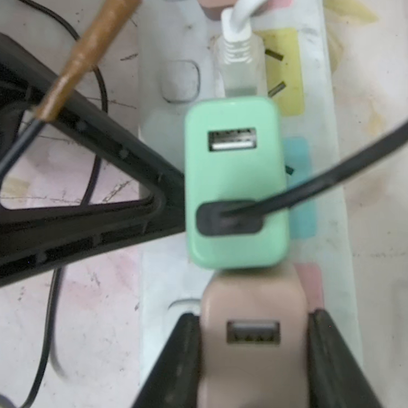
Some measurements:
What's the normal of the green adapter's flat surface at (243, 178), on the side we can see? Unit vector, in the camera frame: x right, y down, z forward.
[-0.21, -0.12, -0.97]
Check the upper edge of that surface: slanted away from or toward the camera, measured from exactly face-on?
Away.
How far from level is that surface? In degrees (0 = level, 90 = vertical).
6°.
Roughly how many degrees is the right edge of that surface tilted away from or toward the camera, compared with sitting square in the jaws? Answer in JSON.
{"direction": "toward", "degrees": 5}
